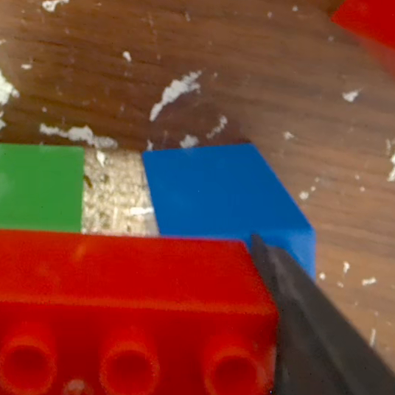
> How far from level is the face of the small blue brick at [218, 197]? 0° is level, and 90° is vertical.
89°
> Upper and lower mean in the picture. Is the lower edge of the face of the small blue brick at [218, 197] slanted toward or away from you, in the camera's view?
toward
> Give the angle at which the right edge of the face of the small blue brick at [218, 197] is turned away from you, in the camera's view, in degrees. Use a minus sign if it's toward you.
4
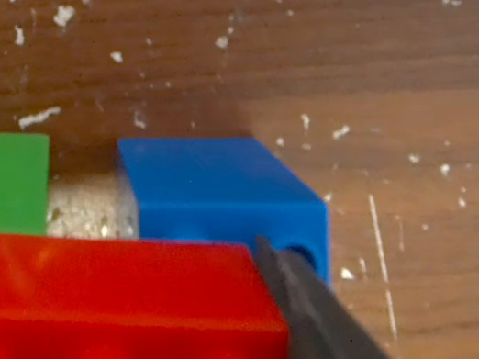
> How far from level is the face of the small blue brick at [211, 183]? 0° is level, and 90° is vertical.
88°
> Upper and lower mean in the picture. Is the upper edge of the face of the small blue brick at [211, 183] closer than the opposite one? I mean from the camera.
no
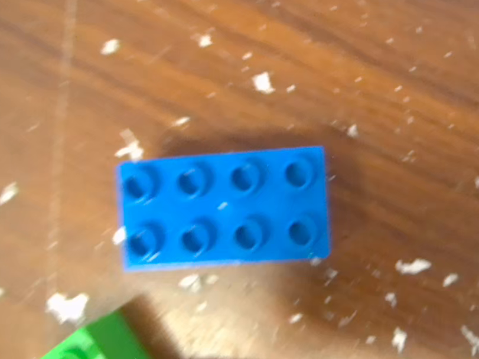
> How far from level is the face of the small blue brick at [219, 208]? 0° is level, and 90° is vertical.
1°
